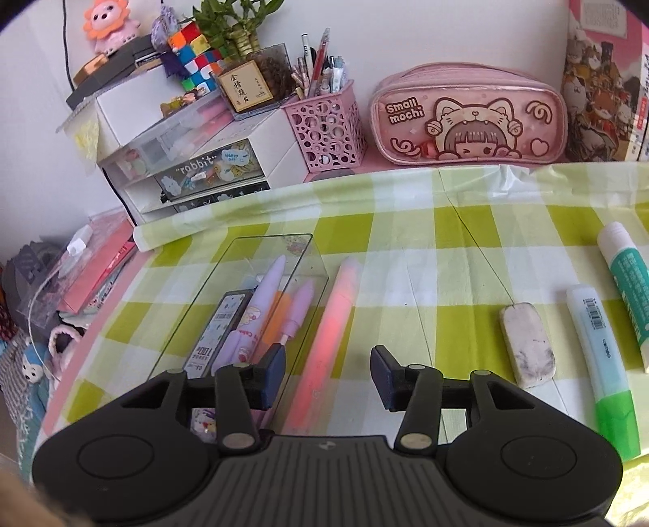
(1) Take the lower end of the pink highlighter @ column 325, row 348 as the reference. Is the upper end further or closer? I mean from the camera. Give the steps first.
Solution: Ends: upper column 352, row 259; lower column 297, row 436
Axis, lower to upper (right, down, forward): (0.27, -0.72, 0.64)
Result: Further.
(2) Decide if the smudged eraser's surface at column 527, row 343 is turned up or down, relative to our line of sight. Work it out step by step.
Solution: Normal (right, down, forward): (-0.32, -0.70, -0.64)
Result: Up.
